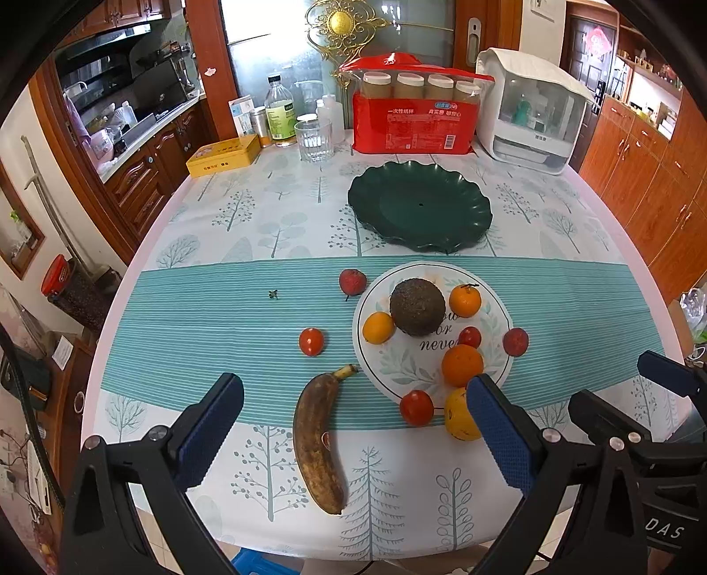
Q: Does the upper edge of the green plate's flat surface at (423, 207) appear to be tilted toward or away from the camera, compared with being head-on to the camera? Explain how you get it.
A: Normal (right, down, forward): (-0.05, -0.57, -0.82)
Result: away from the camera
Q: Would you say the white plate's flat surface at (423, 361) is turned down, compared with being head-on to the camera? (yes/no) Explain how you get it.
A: Normal (right, down, forward): (-0.04, -0.59, -0.81)
Result: no
